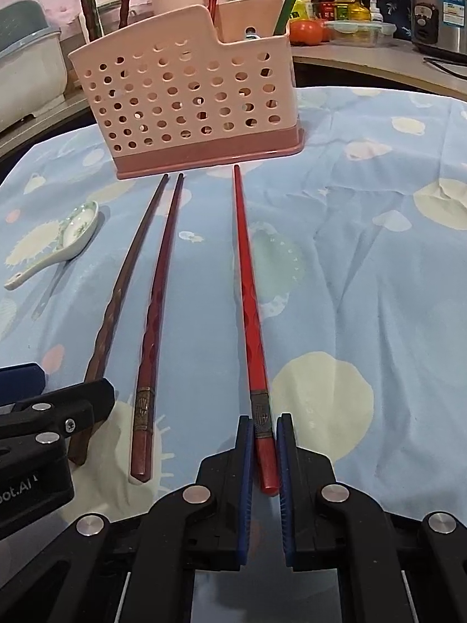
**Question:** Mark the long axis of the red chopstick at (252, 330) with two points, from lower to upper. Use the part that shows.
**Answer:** (271, 495) and (236, 165)

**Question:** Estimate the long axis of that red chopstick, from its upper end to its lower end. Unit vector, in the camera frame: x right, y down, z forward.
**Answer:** x=0.05, y=0.73, z=-0.68

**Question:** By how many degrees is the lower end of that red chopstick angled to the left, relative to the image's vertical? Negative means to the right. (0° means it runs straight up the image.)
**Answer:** -6

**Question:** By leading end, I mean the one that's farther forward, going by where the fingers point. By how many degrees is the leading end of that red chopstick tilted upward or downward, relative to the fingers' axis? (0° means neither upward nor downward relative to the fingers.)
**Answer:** upward by 38 degrees

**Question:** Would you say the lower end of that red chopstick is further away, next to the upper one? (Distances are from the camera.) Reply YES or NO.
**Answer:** NO

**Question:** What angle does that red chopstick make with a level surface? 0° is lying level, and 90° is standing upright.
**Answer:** 2 degrees

